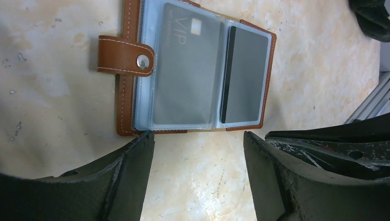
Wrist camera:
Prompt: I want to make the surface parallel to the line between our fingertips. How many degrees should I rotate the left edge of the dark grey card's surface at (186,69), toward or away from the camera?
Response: turn it away from the camera by 34°

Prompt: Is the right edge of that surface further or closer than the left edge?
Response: further

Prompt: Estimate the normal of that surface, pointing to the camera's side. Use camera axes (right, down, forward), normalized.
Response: (0.55, 0.16, -0.82)

